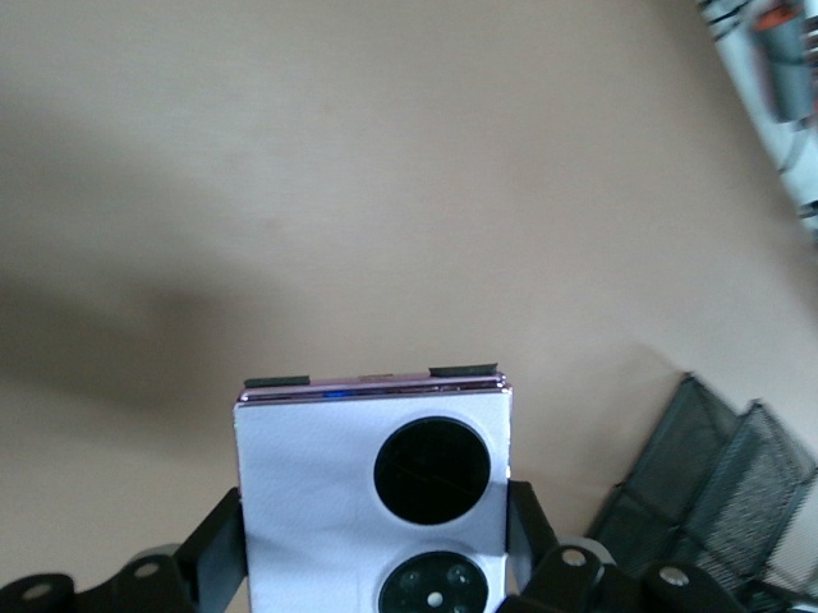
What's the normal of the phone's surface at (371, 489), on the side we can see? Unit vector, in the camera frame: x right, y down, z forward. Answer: (0.06, 0.14, -0.99)
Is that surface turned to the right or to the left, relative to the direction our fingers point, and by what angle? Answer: 4° right
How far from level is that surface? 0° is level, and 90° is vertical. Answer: 27°
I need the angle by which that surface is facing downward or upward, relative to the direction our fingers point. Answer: 4° down
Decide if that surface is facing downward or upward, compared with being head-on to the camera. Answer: down
